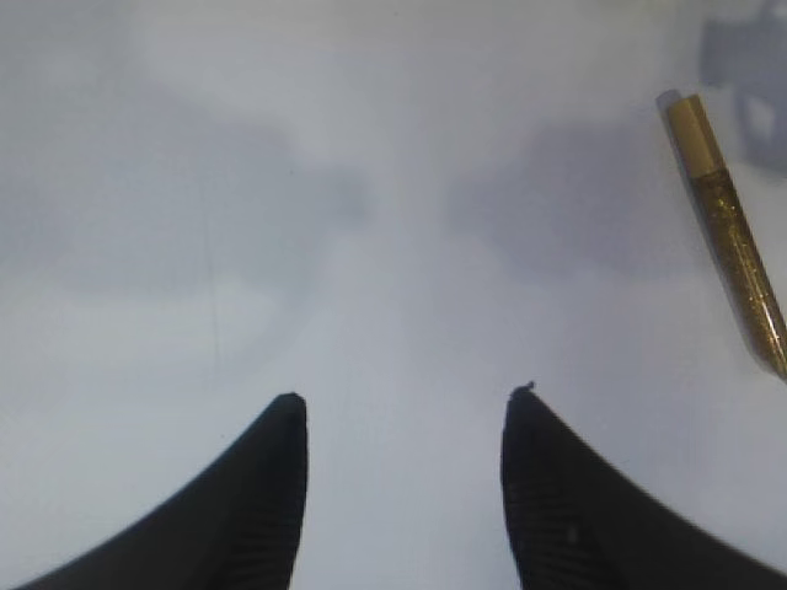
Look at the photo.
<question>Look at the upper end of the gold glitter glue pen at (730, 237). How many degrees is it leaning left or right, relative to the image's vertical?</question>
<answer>20 degrees left</answer>
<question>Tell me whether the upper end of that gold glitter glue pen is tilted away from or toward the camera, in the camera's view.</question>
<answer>toward</answer>
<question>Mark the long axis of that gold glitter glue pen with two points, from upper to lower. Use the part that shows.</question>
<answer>(680, 100) and (784, 380)</answer>
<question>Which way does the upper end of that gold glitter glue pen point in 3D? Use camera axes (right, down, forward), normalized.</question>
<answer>(-0.39, -0.91, -0.12)</answer>
